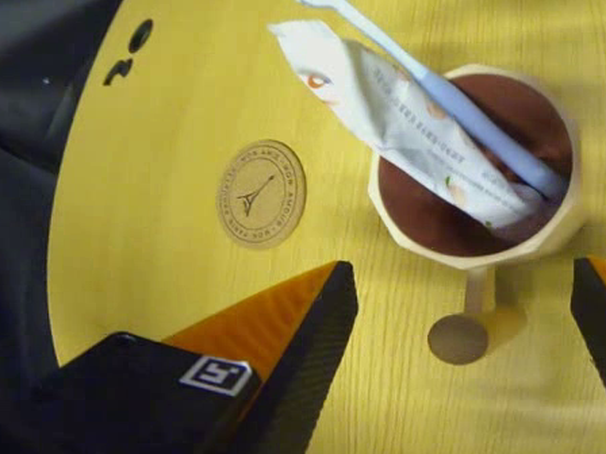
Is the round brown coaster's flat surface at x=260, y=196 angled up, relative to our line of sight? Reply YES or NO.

YES

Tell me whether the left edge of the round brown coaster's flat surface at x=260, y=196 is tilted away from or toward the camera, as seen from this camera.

away from the camera

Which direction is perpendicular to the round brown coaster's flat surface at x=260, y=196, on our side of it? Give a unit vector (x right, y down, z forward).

x=-0.63, y=-0.08, z=-0.78

